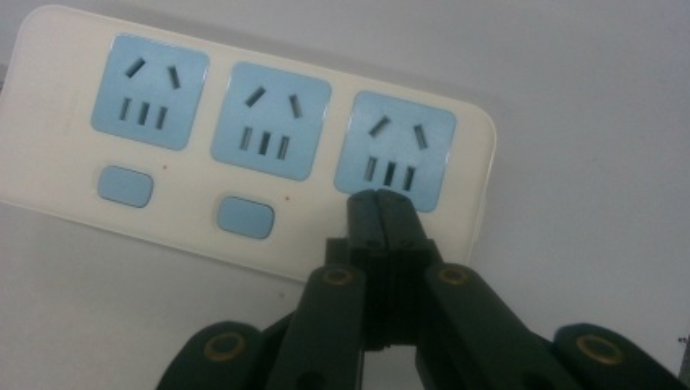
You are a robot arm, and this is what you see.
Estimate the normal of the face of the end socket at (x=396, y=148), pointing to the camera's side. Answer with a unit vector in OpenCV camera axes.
[-0.01, -0.04, -1.00]

